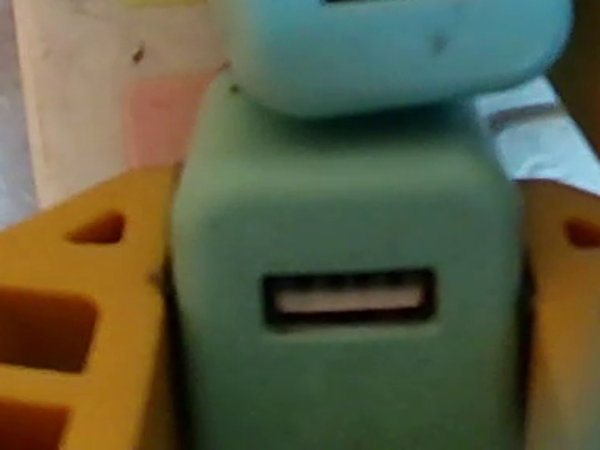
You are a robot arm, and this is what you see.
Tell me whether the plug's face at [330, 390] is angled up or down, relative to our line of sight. down
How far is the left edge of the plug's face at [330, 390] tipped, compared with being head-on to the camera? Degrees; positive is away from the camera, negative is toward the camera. 1
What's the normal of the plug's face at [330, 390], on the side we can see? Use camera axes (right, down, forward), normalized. (-0.04, 0.38, -0.93)
